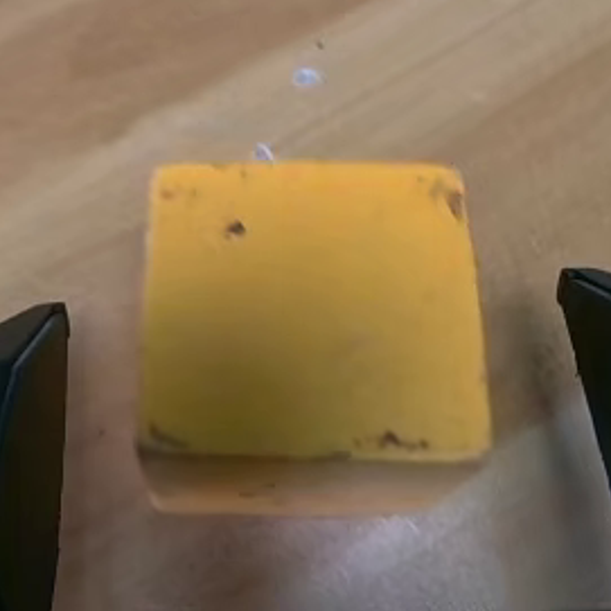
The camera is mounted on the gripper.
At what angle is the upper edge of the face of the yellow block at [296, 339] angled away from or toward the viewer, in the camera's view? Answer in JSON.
{"direction": "away", "degrees": 19}

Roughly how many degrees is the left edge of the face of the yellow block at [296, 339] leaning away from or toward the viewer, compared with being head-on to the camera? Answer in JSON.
{"direction": "toward", "degrees": 3}

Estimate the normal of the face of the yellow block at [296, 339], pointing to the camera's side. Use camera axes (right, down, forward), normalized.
[0.07, -0.36, -0.93]

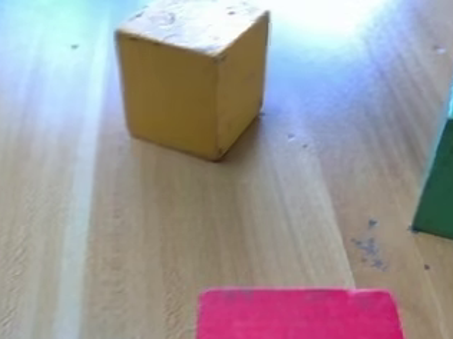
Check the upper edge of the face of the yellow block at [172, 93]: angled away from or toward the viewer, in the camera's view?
Toward

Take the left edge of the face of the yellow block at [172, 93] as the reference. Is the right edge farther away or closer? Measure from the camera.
Closer

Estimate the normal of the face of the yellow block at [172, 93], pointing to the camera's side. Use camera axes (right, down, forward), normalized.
[-0.45, 0.50, -0.74]

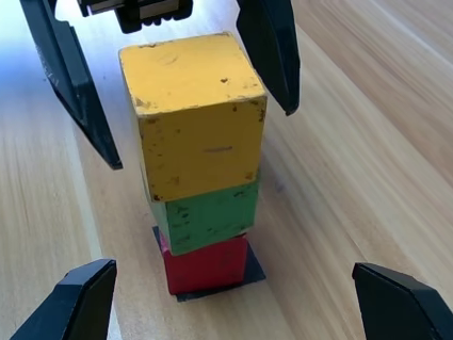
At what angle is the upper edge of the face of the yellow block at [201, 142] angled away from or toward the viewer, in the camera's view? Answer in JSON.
{"direction": "toward", "degrees": 39}

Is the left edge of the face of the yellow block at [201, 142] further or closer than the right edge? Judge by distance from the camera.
Closer

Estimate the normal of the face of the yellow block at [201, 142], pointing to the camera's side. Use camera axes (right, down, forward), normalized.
[0.32, 0.65, -0.69]

